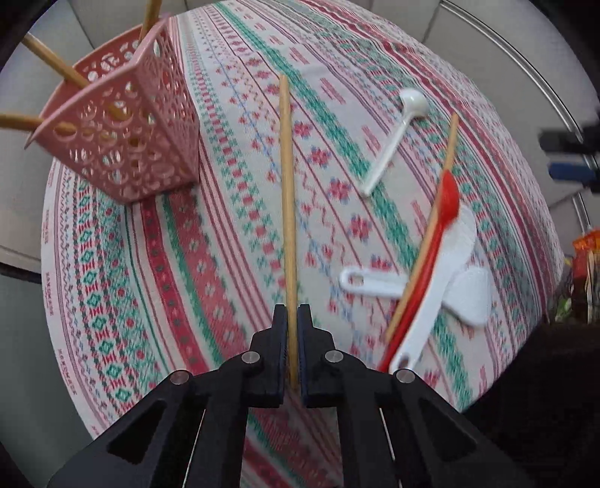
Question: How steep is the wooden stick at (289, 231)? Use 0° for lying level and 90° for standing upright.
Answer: 1°

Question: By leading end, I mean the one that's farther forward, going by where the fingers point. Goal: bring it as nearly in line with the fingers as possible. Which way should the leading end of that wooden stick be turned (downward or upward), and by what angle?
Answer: turn it 62° down

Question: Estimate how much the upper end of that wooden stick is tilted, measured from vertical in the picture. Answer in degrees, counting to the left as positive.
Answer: 2

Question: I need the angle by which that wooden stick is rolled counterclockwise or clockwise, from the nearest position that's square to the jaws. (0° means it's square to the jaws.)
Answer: 3° CCW

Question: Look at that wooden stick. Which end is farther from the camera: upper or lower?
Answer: upper

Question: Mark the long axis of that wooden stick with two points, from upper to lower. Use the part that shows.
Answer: (284, 75) and (294, 388)

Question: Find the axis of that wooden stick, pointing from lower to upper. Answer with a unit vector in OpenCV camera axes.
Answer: x=-0.04, y=-0.96, z=0.27

